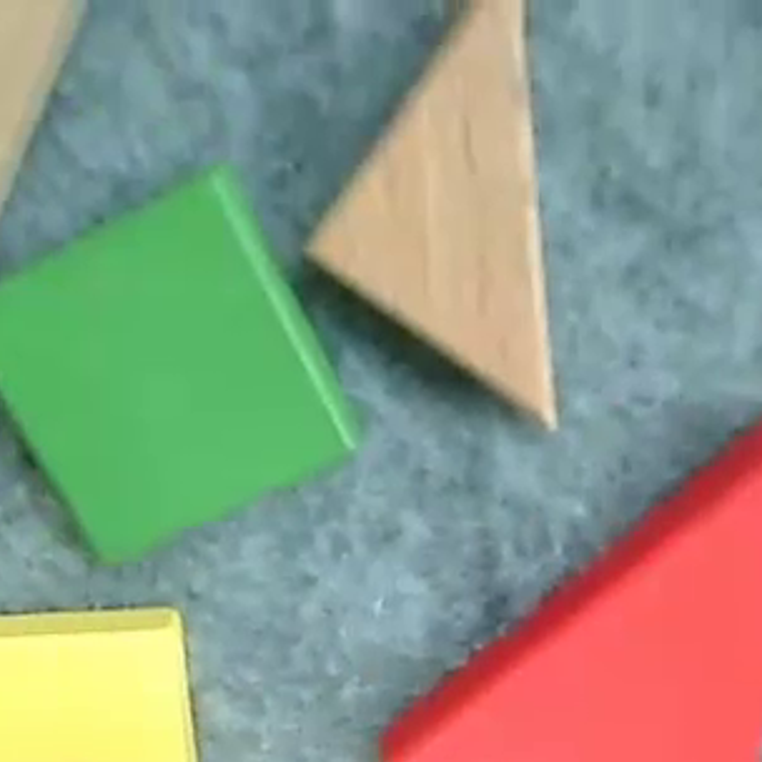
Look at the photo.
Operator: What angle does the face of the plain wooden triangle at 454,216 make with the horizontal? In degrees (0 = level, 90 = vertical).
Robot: 1 deg.
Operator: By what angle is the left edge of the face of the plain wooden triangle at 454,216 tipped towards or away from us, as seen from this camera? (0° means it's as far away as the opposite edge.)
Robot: 6 deg towards.
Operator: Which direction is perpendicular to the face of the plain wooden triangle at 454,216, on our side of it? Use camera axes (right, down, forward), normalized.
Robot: (0.05, 0.26, -0.96)
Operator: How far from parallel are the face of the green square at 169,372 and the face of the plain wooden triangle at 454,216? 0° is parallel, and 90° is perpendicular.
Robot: 0 deg.
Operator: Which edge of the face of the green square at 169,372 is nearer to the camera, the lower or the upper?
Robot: Upper.
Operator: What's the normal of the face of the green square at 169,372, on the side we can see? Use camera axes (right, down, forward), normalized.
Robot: (0.05, 0.26, -0.96)
